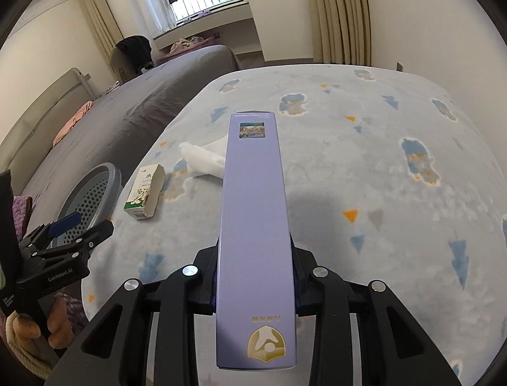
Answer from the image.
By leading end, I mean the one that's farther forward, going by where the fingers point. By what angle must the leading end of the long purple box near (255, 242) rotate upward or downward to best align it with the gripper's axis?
turn it 42° down
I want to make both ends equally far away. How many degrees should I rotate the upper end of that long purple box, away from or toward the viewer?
turn it 29° toward the viewer
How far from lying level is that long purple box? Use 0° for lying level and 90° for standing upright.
4°
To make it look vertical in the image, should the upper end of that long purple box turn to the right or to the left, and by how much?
turn it 1° right
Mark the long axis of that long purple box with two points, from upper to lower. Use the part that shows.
(253, 111) and (257, 370)
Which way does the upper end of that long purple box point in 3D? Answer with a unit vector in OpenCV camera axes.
(-0.01, -0.85, 0.53)
